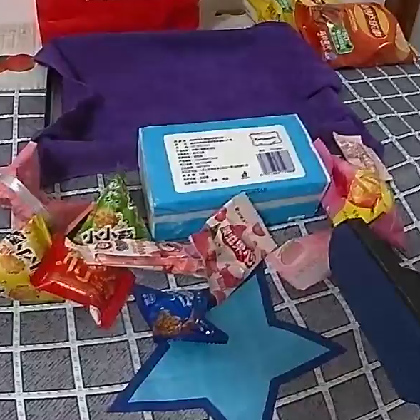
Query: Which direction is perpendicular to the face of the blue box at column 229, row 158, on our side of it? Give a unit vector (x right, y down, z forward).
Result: x=0.13, y=-0.56, z=-0.82
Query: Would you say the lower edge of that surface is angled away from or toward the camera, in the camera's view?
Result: Toward
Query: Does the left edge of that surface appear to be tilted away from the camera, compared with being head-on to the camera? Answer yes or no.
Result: No
